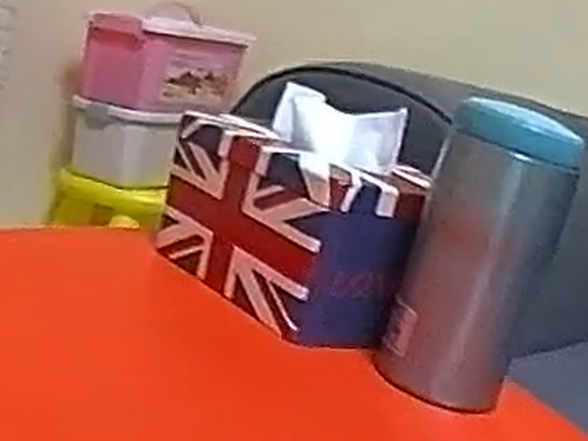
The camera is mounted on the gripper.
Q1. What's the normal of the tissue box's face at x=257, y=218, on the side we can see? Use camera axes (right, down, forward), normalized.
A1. [-0.81, -0.05, -0.59]

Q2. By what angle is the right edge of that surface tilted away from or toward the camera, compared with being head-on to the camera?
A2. 56° toward.

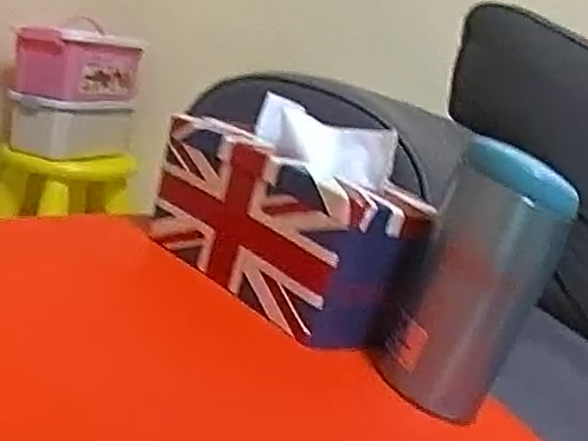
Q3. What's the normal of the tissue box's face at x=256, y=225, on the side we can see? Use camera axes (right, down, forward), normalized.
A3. [-0.69, -0.04, -0.73]

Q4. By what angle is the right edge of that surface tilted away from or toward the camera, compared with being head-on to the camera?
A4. 46° toward.

